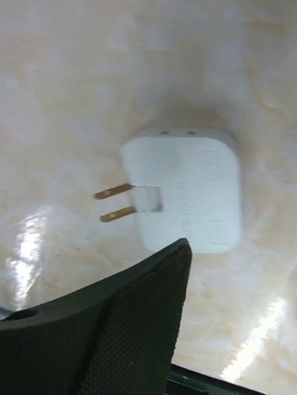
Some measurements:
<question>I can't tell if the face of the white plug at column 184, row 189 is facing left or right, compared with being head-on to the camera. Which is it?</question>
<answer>Left</answer>
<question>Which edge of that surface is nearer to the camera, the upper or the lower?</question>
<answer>Upper</answer>
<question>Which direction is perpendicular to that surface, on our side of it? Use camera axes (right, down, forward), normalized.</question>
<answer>(-0.29, 0.44, -0.85)</answer>
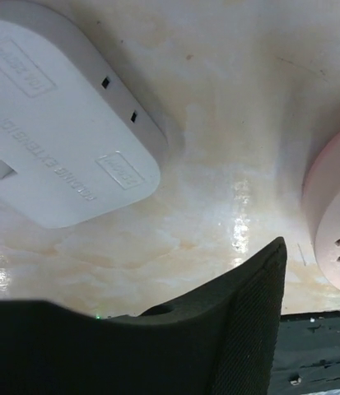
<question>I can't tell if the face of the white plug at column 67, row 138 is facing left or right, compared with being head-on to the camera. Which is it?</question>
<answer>Left</answer>
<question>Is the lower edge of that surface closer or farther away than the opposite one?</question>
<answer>Farther away</answer>
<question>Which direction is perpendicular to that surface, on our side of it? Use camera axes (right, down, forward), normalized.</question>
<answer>(-0.13, 0.65, -0.75)</answer>
